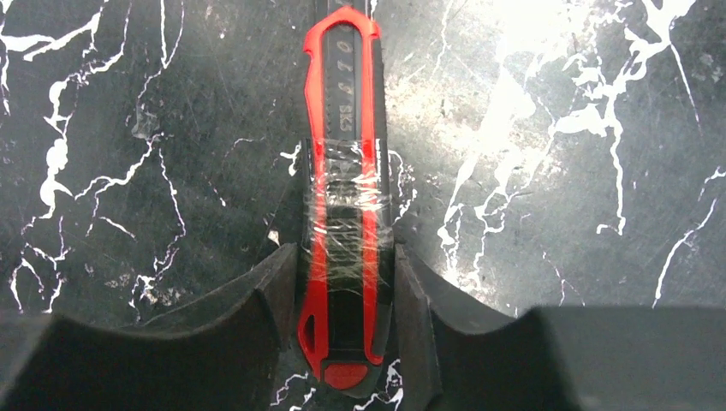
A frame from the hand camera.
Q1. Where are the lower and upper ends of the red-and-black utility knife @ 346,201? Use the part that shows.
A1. 350,397 and 341,0

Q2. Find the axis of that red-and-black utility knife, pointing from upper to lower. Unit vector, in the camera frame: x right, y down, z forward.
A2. (0.02, 1.00, 0.09)

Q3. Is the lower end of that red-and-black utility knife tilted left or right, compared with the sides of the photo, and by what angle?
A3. right by 1 deg

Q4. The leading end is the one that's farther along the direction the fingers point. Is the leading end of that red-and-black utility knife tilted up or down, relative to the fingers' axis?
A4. up

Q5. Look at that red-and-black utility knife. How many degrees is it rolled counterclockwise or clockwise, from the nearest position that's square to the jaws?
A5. counterclockwise by 1 deg

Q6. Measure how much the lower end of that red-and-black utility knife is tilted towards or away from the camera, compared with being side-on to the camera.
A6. away by 6 deg

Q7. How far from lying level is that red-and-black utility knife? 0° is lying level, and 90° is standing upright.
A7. 2 deg

